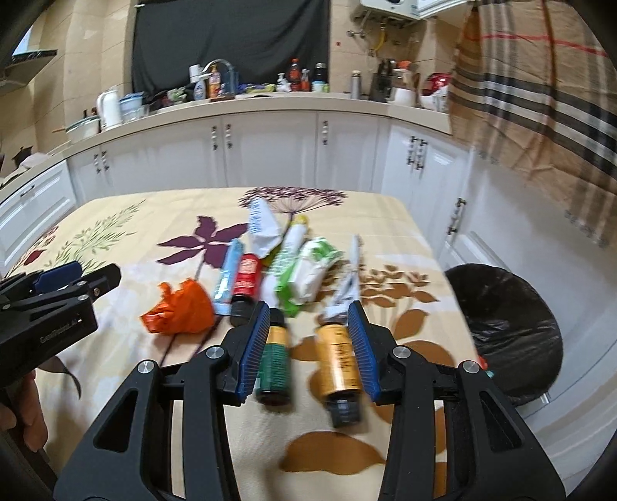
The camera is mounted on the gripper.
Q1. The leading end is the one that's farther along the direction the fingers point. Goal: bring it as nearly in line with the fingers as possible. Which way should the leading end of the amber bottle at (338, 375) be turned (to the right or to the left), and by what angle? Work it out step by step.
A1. Ends: upper (329, 323); lower (347, 427)
Axis, lower to upper (right, down, forward): [-0.10, -0.68, 0.72]
Fingers: [0.00, -0.27, 0.96]
Result: Turn it 7° to the right.

